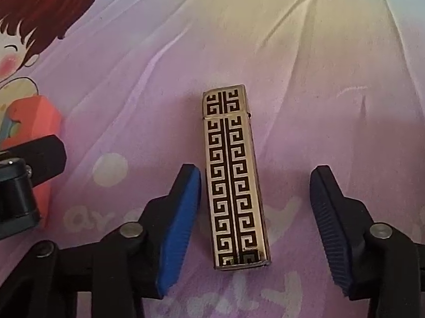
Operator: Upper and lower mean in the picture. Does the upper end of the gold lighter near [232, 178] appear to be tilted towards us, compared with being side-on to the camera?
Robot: no
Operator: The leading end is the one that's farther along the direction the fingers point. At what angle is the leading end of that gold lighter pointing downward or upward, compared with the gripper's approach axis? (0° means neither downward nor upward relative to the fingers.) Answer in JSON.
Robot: {"direction": "up", "degrees": 40}
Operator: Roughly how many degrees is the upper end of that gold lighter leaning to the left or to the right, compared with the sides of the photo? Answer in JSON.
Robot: {"direction": "left", "degrees": 6}
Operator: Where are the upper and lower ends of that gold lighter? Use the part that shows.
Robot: [224, 86] and [242, 269]
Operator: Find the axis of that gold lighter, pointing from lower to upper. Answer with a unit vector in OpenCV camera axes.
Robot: x=-0.05, y=-0.92, z=0.39
